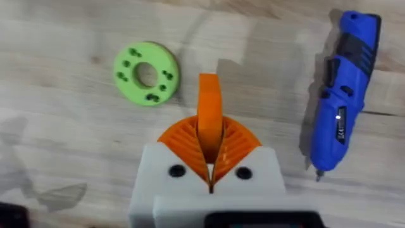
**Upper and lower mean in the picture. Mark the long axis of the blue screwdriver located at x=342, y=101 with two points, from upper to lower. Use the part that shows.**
x=369, y=11 and x=318, y=181

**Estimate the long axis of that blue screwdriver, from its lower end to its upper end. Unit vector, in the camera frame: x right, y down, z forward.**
(0.12, -0.95, -0.29)

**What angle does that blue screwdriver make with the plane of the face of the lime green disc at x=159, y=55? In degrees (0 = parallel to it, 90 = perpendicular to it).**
4 degrees.

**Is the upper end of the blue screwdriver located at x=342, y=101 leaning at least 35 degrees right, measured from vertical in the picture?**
No.

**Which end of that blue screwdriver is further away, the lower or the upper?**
The lower end.

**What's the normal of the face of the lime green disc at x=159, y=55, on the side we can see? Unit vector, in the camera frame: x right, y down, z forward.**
(-0.10, 0.34, -0.94)

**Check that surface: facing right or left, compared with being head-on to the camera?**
Left.

